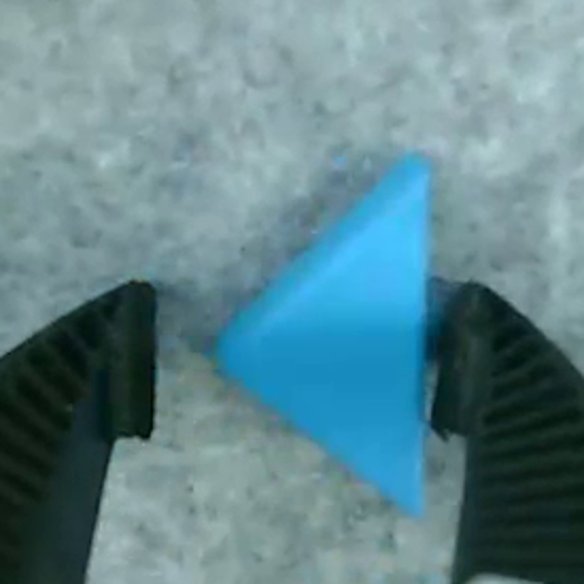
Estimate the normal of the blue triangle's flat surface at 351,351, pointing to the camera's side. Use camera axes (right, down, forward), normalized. (0.01, 0.49, -0.87)
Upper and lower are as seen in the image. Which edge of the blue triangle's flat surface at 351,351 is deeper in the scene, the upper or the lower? the lower edge
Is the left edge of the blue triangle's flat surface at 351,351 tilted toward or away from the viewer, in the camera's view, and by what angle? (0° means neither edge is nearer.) 4 deg toward the viewer
